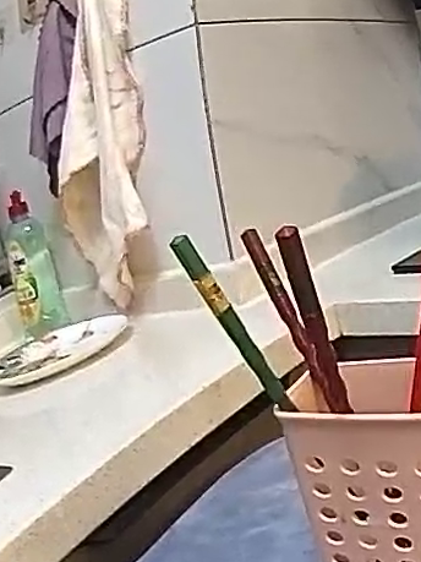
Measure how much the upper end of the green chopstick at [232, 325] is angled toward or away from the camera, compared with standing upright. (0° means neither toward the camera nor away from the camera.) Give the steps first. Ends: upper [176, 237]; lower [291, 412]
Axis, lower to upper (right, down, forward): [-0.53, -0.79, -0.29]
Up: [-0.24, -0.95, -0.20]
Result: 7 deg toward the camera.
